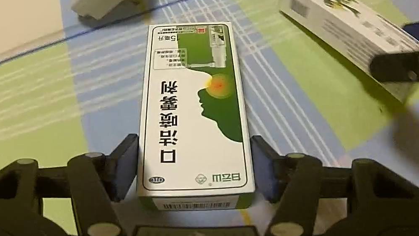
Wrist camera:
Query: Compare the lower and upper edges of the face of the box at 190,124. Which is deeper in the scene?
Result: upper
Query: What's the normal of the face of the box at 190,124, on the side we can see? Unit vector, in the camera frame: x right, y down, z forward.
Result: [0.03, -0.47, -0.88]
